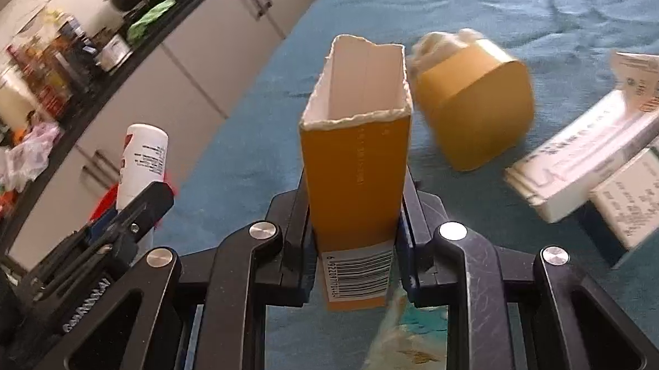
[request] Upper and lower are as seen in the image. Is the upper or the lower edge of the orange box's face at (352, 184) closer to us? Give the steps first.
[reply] Normal (right, down, forward): x=0.05, y=0.72, z=-0.69
Result: the upper edge
